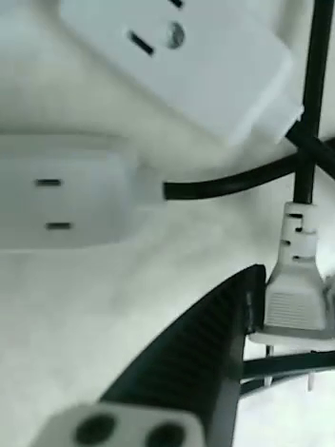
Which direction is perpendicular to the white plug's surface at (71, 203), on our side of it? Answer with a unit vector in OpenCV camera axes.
[-0.14, 0.33, -0.93]

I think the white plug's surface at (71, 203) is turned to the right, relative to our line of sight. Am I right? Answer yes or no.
No.

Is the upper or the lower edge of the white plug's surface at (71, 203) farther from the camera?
Lower.

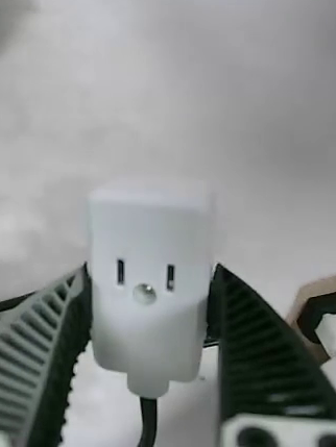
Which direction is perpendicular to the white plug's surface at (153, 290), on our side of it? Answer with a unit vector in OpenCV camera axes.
[-0.07, 0.43, -0.90]

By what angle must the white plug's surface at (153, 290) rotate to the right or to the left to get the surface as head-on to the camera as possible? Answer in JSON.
{"turn": "right", "degrees": 7}

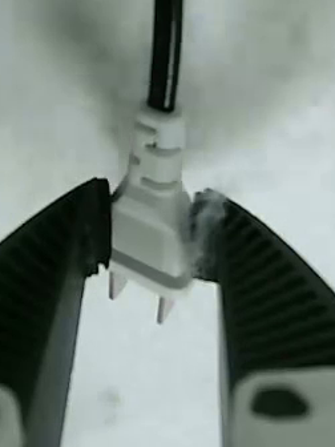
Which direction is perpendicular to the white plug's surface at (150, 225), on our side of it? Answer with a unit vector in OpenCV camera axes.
[-0.36, 0.40, -0.85]

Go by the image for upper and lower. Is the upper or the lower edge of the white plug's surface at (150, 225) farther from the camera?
Lower.

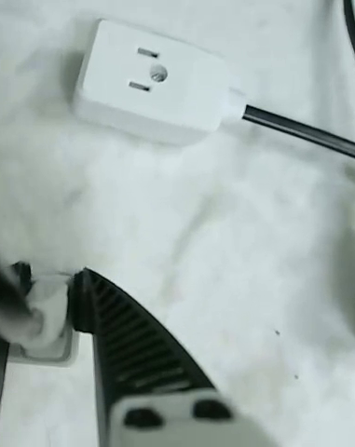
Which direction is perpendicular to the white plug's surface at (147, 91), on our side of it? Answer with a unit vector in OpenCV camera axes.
[0.31, -0.09, -0.95]

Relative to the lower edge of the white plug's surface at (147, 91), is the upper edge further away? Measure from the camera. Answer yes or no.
Yes.

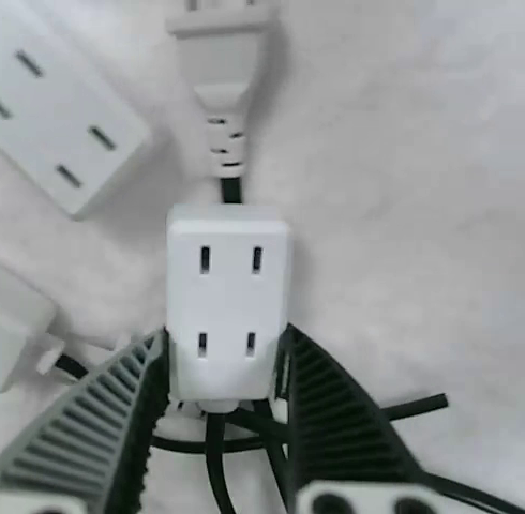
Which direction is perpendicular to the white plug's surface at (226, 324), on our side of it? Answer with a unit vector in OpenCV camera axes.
[0.08, 0.37, -0.93]

